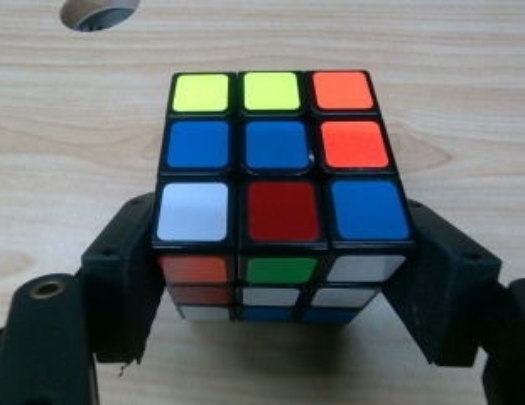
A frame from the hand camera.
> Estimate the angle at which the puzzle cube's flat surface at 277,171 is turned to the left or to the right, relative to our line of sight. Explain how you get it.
Normal (right, down, forward): (0.03, -0.47, -0.88)
Result: 5 degrees to the right
